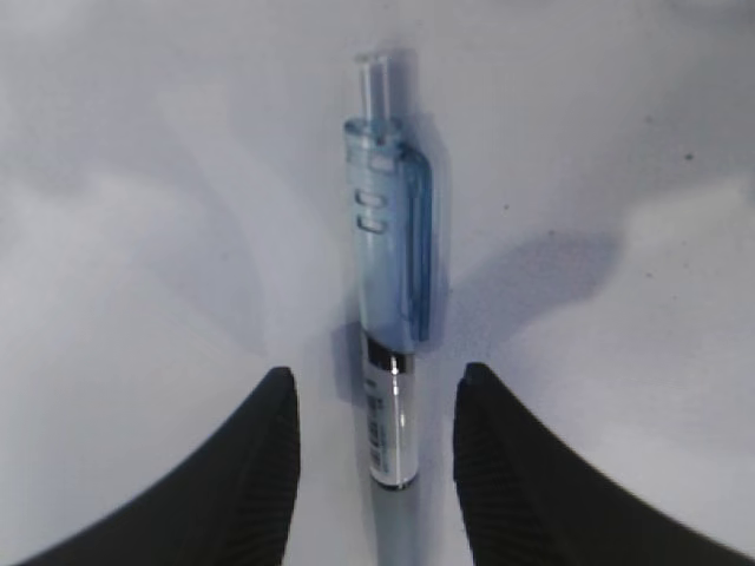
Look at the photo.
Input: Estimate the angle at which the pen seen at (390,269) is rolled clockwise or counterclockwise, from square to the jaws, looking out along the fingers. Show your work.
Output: Ends: upper (383,54); lower (397,488)
Axis, lower to upper (right, down, forward): x=-0.04, y=-0.90, z=-0.43
Fingers: x=-0.02, y=-0.45, z=0.89
Result: counterclockwise by 3°
